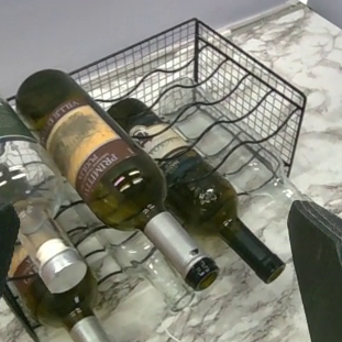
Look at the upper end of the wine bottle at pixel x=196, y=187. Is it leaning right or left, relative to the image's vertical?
left
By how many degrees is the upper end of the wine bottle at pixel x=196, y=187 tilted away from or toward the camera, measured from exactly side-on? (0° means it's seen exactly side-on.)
away by 21°
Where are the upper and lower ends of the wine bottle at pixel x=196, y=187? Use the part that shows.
x=122, y=97 and x=273, y=280
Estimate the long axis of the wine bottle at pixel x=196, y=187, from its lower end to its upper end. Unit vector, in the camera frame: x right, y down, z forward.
x=-0.58, y=-0.71, z=0.40
